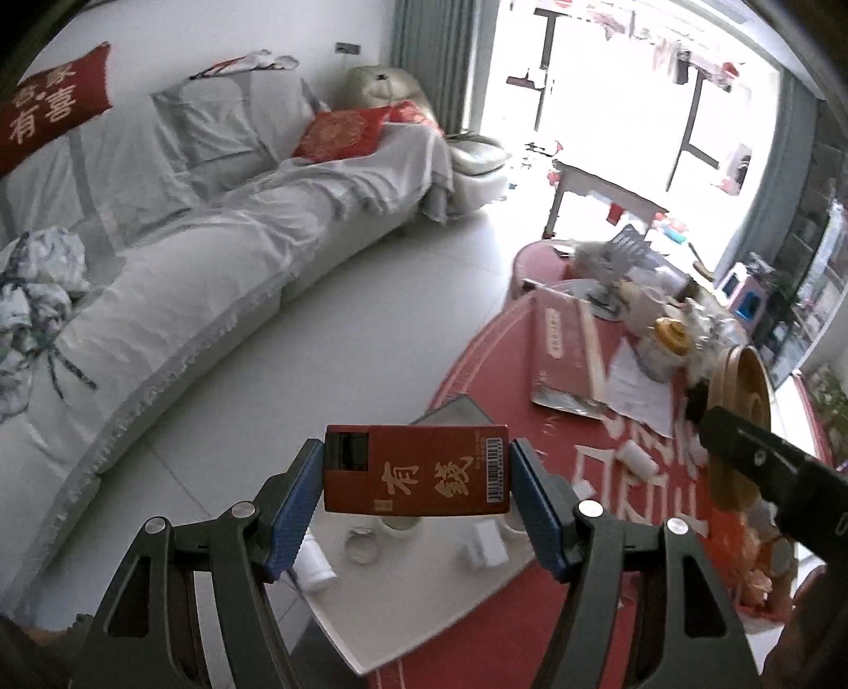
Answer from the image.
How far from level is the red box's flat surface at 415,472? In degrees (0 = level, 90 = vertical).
22°.
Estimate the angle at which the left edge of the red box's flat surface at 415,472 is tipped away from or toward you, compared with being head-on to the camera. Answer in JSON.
{"direction": "away", "degrees": 2}
